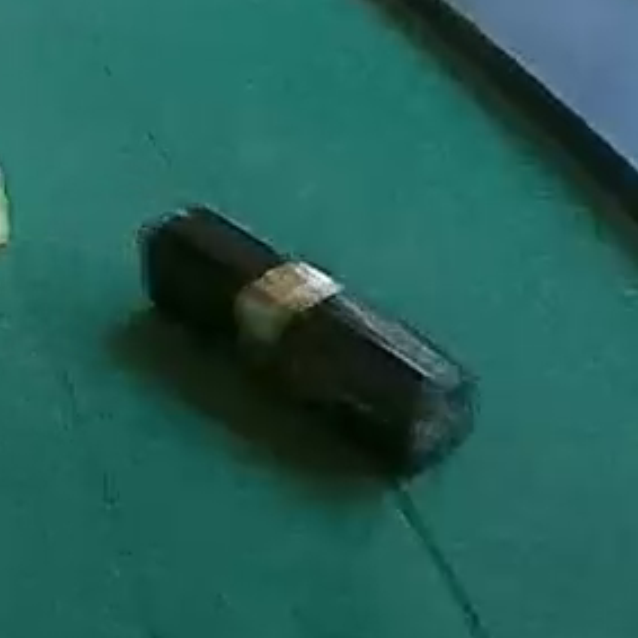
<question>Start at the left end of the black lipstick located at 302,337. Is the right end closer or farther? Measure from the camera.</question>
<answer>closer</answer>
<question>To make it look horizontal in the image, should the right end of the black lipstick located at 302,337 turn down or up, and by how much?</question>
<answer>turn it up by 35 degrees</answer>
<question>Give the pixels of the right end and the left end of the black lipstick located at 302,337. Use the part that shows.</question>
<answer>457,447 and 143,228</answer>
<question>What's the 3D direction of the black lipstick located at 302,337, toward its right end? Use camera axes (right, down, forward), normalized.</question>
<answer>x=0.70, y=0.46, z=-0.54</answer>
